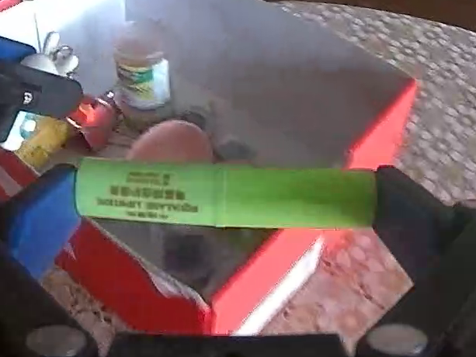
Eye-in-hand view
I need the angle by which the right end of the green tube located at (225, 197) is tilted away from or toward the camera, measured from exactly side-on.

1 deg toward the camera

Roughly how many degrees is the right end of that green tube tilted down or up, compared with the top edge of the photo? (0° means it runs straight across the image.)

3 deg down

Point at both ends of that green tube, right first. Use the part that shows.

(375, 202) and (75, 186)

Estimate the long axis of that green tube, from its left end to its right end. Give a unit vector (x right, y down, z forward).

x=1.00, y=0.05, z=0.00

